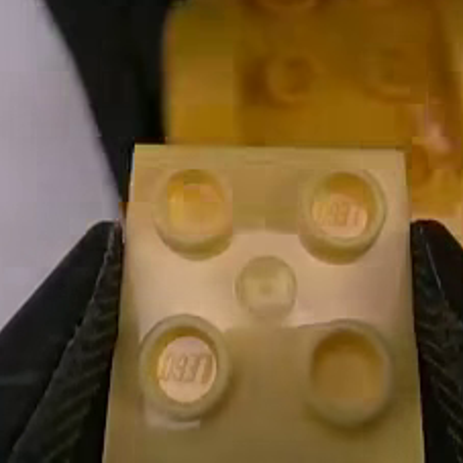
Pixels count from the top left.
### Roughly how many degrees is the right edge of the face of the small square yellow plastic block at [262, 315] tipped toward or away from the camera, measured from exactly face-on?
0 degrees.

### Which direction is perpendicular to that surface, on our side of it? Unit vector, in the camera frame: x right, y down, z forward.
x=-0.04, y=-0.22, z=-0.97

